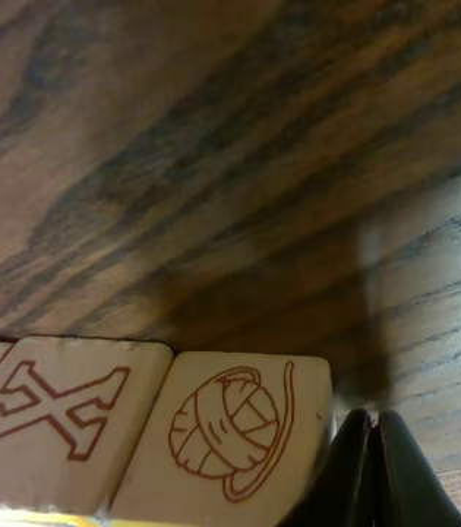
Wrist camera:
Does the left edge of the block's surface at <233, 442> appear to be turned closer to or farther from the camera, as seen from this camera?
Farther
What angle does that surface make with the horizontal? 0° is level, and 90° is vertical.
83 deg
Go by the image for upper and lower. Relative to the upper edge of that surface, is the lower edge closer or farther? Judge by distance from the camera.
Closer
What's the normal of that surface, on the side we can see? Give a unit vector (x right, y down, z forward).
x=-0.25, y=-0.65, z=-0.72
